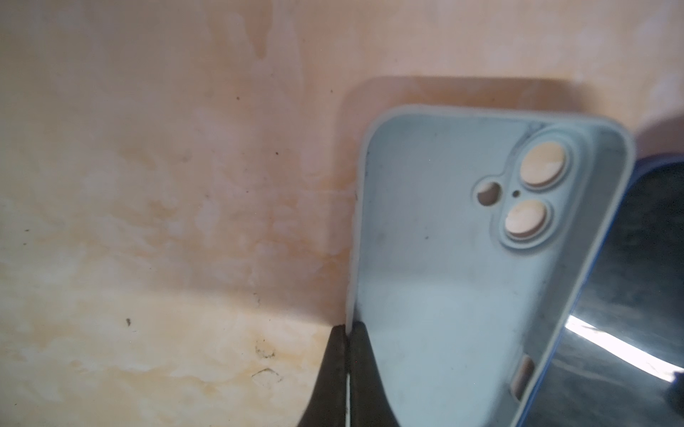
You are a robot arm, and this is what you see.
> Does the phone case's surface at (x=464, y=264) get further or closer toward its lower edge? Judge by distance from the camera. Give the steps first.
Normal (right, down, forward): x=-0.04, y=0.37, z=-0.93
Result: Further.
